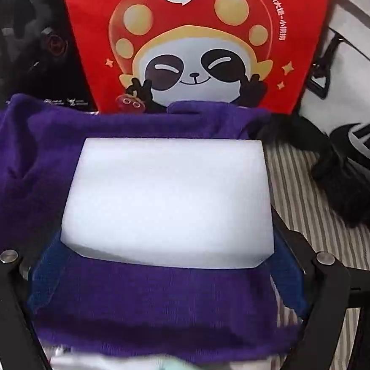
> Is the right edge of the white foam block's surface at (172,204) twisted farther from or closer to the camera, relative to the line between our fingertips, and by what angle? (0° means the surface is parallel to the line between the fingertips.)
3 degrees closer
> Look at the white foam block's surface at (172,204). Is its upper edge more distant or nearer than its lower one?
more distant
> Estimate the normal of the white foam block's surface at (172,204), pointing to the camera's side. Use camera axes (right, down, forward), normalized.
x=0.01, y=-0.29, z=-0.96
